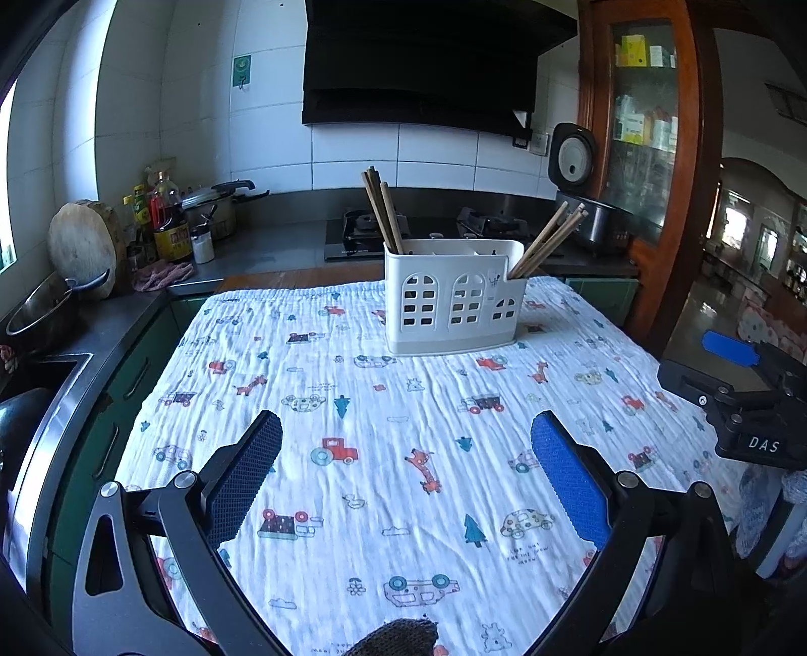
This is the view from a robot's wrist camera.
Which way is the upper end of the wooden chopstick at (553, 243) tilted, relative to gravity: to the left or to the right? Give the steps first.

Ends: upper (584, 209); lower (521, 276)
Axis, lower to upper (right, down, forward): [0.34, -0.50, -0.80]
Up: [0.03, -0.85, -0.53]
Result: Right

